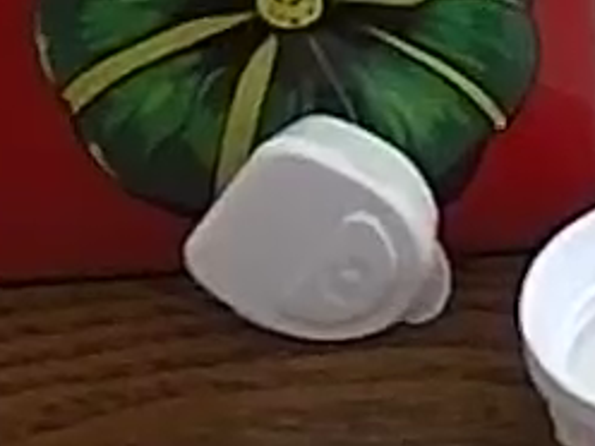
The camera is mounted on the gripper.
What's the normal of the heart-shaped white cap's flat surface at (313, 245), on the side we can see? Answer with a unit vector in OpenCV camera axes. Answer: (-0.15, 0.56, -0.82)
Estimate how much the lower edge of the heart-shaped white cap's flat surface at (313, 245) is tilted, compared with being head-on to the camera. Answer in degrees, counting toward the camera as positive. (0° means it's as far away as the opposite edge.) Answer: -35
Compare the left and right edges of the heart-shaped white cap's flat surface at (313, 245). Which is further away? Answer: left
